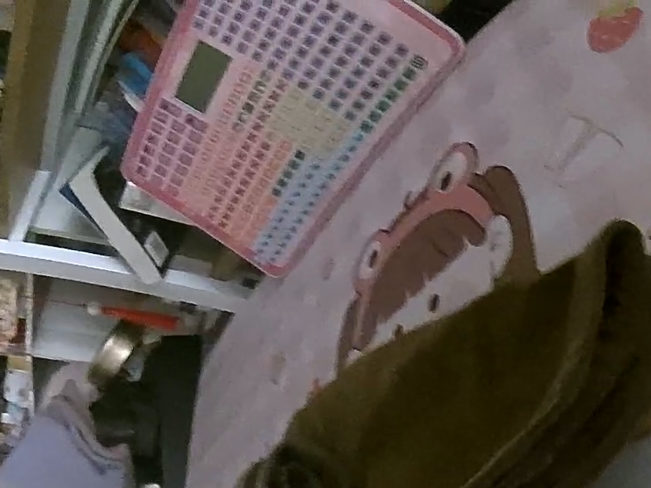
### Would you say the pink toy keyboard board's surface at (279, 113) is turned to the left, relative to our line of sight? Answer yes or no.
Yes.

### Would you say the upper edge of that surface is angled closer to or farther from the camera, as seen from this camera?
Closer.

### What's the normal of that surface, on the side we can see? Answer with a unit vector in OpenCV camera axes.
(-0.40, 0.50, -0.77)

